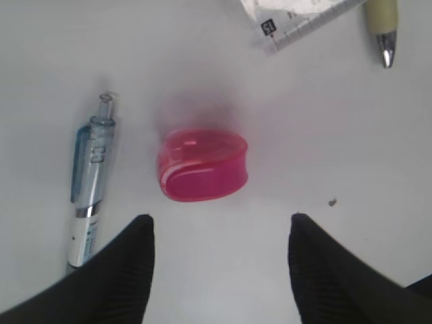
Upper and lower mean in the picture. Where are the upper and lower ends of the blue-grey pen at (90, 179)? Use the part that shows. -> (101, 92) and (78, 271)
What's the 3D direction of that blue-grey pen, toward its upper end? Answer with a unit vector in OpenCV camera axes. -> [0.24, -0.88, -0.40]
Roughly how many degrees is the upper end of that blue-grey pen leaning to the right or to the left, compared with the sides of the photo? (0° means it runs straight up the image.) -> 7 degrees right.
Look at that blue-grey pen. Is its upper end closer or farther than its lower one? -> Closer.
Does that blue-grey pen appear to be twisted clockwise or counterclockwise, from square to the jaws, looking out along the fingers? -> CW.
